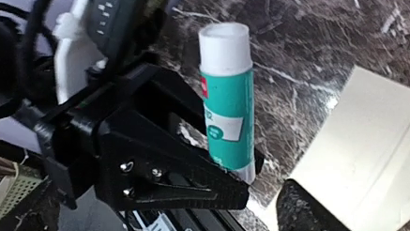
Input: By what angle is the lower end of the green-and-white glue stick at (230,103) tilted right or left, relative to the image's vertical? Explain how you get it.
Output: Ends: lower (237,184); upper (221,23)
Result: 6° right
